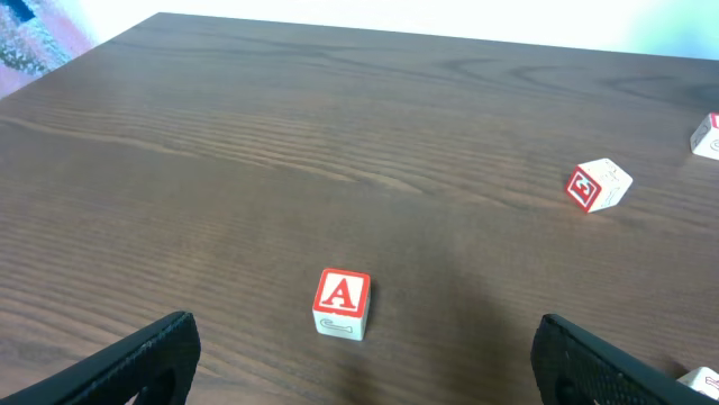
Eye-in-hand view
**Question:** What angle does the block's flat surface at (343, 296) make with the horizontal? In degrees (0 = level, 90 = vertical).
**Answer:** 2°

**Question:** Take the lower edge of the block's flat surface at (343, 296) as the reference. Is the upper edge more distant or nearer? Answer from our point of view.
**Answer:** more distant

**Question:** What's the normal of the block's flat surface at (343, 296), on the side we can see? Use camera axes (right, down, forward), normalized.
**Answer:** x=-0.06, y=-0.68, z=-0.73

